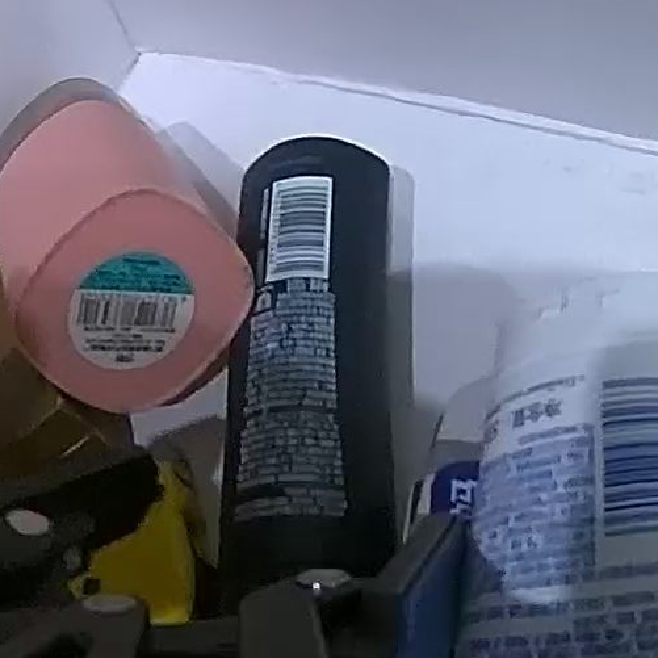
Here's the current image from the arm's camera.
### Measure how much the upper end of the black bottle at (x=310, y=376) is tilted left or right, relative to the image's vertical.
Right by 2°

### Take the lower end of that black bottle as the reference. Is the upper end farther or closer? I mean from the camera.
Farther

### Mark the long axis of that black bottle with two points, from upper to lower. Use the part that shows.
(x=323, y=136) and (x=309, y=615)

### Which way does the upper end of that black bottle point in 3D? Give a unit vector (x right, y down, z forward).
x=0.03, y=-0.90, z=0.43

